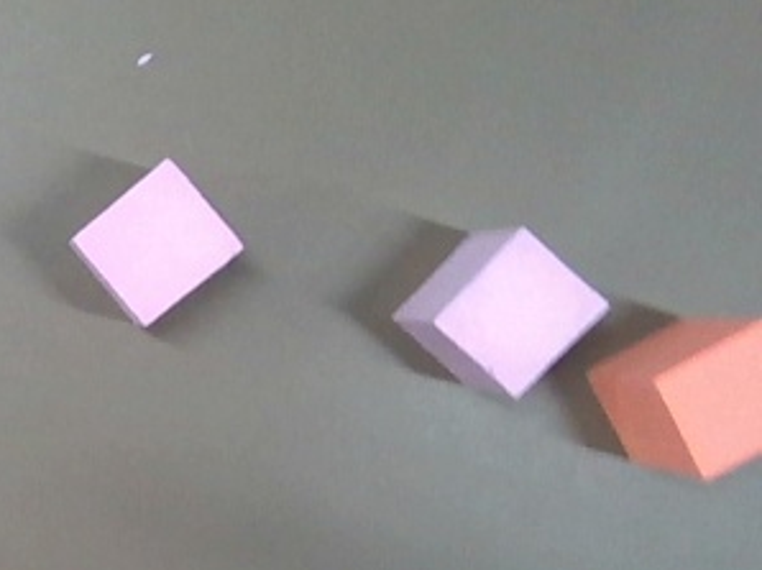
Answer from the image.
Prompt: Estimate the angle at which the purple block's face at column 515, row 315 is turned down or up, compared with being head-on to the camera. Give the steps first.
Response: Normal (right, down, forward): x=0.34, y=0.00, z=-0.94
Result: Down by 2 deg

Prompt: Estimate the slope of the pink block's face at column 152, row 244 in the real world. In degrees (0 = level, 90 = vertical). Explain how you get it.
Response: Normal (right, down, forward): x=0.32, y=0.00, z=-0.95
Up: x=0.33, y=0.00, z=-0.94
Result: 1 deg

